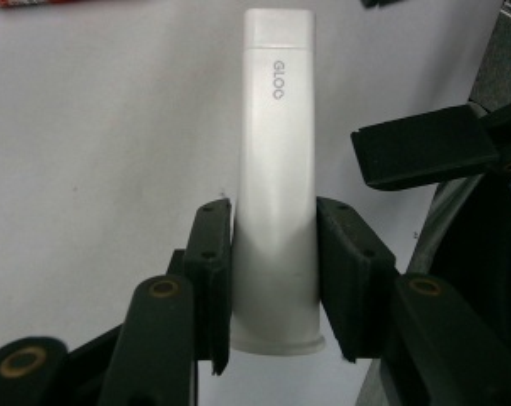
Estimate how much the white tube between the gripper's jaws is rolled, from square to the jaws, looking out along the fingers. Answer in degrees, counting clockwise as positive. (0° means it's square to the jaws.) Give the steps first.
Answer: Ends: upper (280, 9); lower (272, 354)
Axis, lower to upper (right, down, forward): [0.03, -0.99, 0.12]
Fingers: [-0.04, -0.30, 0.95]
Result: 2
